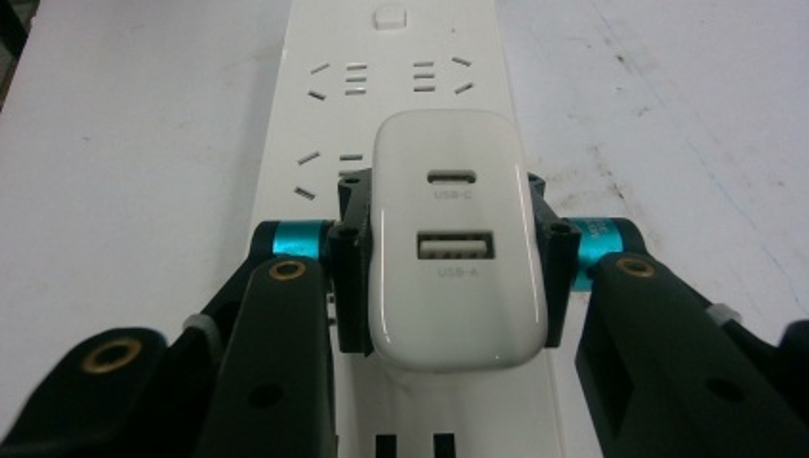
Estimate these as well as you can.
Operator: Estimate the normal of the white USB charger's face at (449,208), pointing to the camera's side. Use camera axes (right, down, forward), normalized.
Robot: x=-0.04, y=-0.42, z=-0.91
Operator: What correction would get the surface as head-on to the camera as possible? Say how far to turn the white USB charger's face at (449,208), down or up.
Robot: turn it down by 27°
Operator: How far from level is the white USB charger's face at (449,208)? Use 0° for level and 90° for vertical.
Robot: 3°
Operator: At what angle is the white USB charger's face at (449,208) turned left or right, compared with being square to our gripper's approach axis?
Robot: left by 4°
